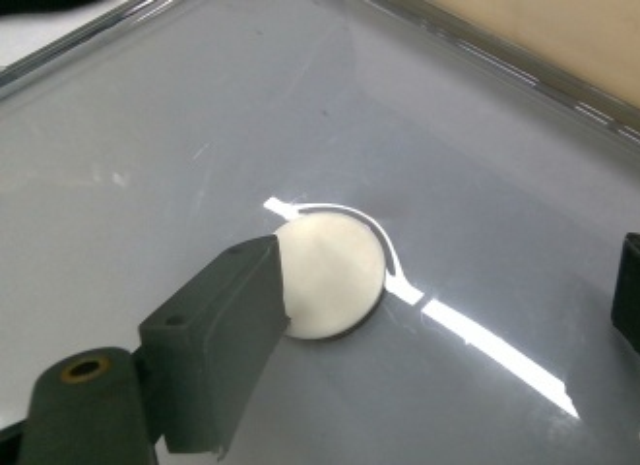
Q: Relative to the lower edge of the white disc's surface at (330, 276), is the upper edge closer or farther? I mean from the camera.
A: farther
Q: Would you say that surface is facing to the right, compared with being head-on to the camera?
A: no
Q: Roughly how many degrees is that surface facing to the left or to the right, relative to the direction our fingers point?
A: 5 degrees to the left
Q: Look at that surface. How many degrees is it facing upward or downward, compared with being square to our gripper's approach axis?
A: 45 degrees upward
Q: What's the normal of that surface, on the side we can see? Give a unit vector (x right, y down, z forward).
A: (-0.23, -0.46, -0.86)
